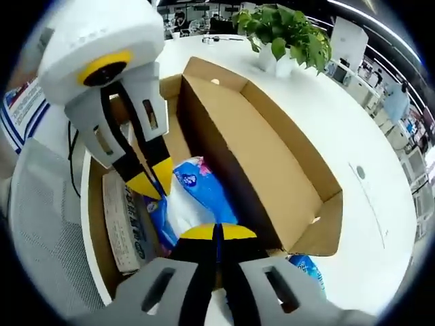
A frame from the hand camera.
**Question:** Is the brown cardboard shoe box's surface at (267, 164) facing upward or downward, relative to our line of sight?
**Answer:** upward

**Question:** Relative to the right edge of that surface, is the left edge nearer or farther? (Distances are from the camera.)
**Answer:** nearer

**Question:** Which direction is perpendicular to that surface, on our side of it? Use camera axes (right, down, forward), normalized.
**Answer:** (0.49, -0.61, -0.63)

